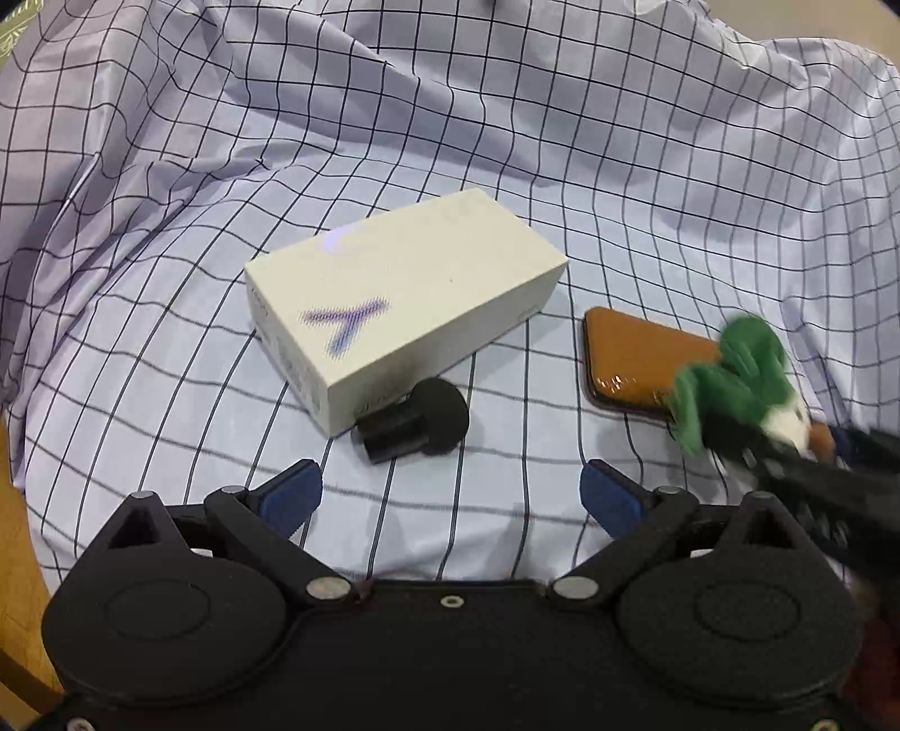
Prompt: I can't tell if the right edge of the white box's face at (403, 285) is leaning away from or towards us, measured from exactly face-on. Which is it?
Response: away

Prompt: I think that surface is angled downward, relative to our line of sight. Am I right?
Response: no

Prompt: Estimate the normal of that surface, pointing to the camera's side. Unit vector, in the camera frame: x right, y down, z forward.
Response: [0.21, -0.57, -0.79]

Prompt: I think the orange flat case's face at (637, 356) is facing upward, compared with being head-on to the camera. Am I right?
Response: yes

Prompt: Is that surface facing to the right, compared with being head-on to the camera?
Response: yes

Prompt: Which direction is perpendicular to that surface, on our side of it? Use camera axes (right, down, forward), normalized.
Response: [0.16, -0.57, -0.81]

